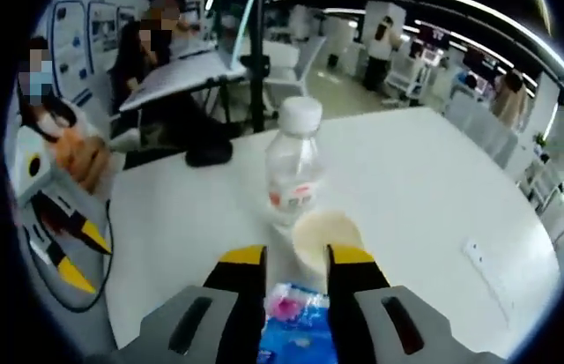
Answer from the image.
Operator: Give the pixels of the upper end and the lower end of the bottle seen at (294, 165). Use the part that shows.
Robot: (301, 96) and (286, 233)
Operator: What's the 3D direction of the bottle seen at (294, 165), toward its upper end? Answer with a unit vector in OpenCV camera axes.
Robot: [0.06, -0.81, -0.58]
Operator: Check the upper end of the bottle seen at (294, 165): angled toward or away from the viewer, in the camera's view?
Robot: Toward the viewer.
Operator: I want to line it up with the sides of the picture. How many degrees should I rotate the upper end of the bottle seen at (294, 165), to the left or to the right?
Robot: Turn it 6 deg to the left.
